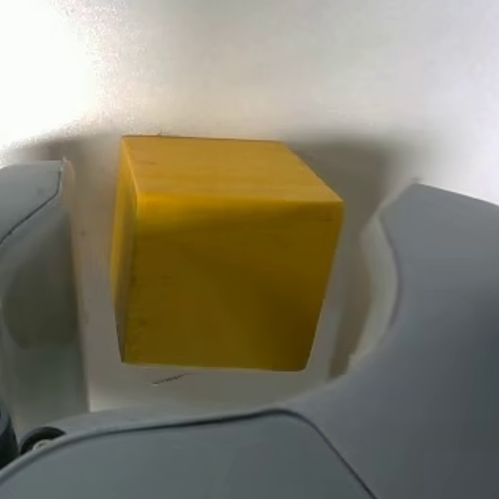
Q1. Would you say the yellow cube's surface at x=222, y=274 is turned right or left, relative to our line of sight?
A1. Right

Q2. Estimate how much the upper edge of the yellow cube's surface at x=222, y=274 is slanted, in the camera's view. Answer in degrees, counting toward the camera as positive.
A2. 24

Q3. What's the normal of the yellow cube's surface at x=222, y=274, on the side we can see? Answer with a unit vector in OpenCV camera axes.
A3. x=0.24, y=0.36, z=-0.90

